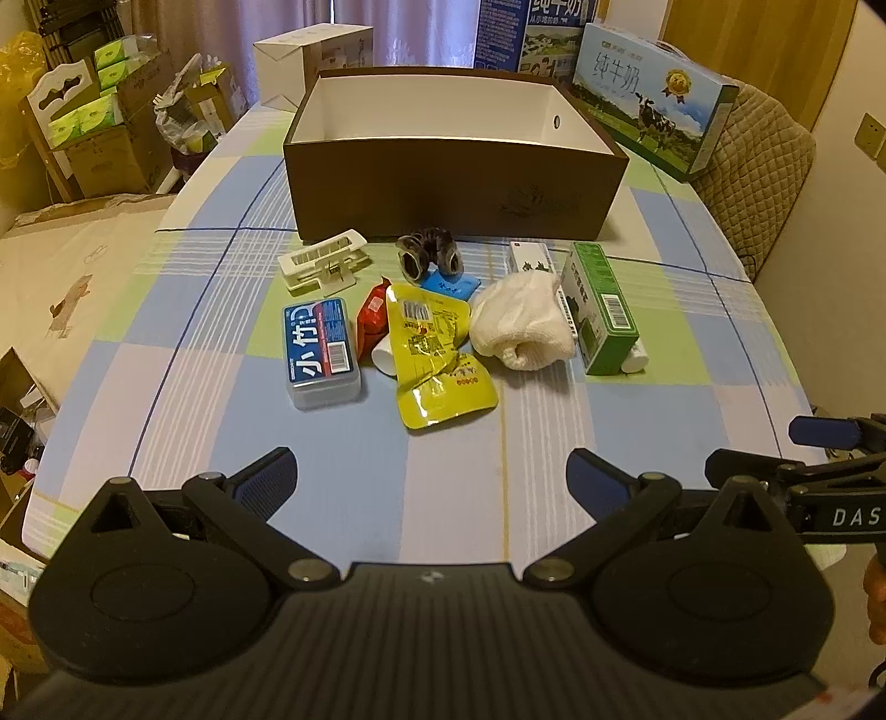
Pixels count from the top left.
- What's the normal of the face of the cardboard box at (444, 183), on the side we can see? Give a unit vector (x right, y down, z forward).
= x=0.11, y=0.84, z=-0.53
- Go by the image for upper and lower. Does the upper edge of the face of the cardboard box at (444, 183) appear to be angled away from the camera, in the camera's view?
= No.
